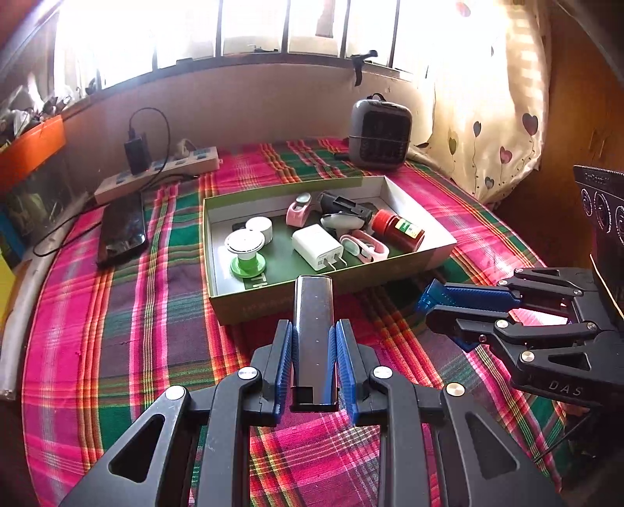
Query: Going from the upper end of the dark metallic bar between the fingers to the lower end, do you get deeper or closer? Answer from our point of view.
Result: Closer
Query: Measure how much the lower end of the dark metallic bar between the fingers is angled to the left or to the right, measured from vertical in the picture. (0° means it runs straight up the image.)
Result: To the right by 1°
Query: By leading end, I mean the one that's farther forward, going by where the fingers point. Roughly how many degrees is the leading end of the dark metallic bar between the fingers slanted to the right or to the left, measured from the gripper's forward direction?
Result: To the left by 1°
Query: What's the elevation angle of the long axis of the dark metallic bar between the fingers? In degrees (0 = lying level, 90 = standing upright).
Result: 1°
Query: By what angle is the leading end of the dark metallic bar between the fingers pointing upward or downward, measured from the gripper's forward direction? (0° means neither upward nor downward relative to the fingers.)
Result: Upward by 30°
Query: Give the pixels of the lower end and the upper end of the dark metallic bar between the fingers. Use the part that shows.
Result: (314,411) and (311,276)
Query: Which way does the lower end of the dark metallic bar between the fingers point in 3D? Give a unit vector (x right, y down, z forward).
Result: [0.02, 0.67, -0.74]
